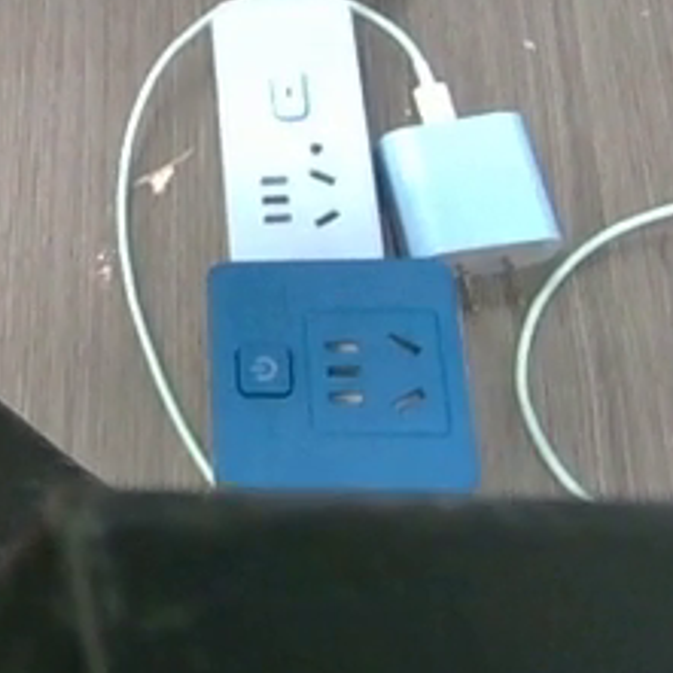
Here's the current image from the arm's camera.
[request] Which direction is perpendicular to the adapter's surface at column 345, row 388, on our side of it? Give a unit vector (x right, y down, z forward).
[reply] [0.06, -0.28, -0.96]
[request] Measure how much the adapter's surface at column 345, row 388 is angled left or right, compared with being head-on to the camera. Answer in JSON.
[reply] {"direction": "right", "degrees": 4}
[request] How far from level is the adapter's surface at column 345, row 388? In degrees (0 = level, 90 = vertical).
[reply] 2 degrees
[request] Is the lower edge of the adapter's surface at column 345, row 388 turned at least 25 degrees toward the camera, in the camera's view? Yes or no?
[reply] no
